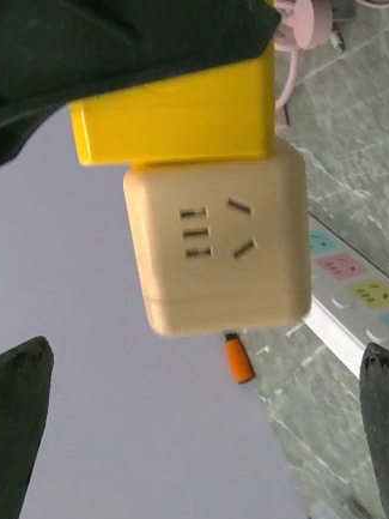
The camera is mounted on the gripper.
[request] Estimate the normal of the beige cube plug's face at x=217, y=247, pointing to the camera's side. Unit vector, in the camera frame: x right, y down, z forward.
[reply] [-0.04, 0.31, -0.95]
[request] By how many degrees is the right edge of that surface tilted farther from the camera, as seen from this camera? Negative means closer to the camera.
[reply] 0
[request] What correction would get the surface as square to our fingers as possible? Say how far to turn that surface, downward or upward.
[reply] turn it down by 30 deg
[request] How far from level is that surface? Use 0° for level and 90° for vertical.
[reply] 65 deg
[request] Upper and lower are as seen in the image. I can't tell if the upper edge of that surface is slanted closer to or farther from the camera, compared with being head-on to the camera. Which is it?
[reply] closer
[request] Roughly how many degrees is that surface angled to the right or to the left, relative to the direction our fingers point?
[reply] right by 1 deg
